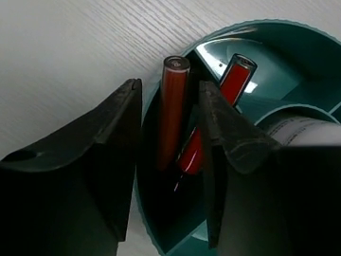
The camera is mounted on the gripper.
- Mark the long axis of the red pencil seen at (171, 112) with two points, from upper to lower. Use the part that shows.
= (177, 56) and (165, 171)
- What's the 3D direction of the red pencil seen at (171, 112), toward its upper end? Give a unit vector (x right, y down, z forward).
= (0.08, -0.82, -0.56)
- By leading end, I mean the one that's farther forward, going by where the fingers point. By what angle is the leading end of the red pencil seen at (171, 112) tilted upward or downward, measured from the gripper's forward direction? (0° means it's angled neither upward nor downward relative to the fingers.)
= 61 degrees upward
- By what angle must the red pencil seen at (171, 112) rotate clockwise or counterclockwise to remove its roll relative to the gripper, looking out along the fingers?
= Turn it 6 degrees counterclockwise
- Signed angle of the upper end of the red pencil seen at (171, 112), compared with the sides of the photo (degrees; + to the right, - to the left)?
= 6
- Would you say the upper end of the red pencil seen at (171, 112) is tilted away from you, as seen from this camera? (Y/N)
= N
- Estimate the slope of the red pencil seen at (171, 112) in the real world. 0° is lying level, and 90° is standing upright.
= 27 degrees
